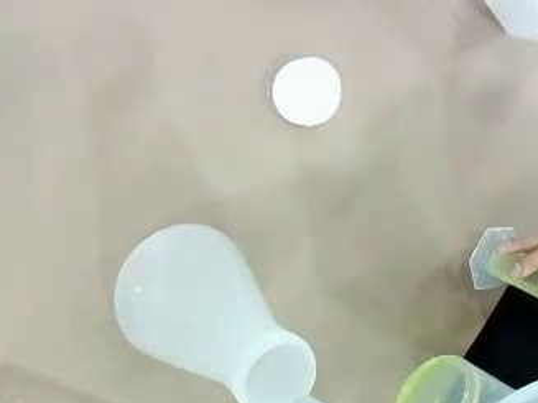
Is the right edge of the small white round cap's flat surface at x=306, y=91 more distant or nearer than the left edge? More distant
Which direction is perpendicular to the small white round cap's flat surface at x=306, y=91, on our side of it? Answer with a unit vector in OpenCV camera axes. (0.39, 0.22, -0.89)
